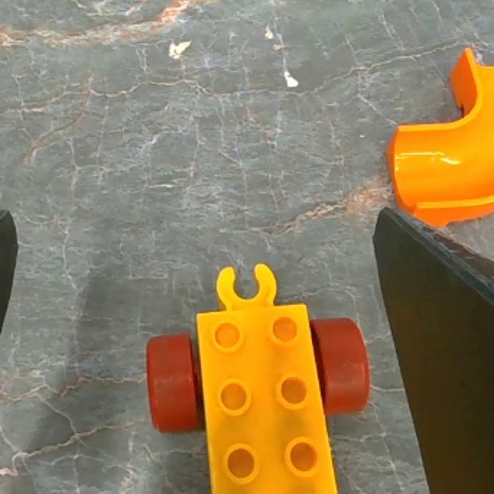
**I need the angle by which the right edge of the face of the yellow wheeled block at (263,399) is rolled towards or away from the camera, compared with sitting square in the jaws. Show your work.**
Normal (right, down, forward): (0.07, -0.35, -0.94)
Line between the fingertips: (1.00, -0.01, 0.07)
Result: 0 deg

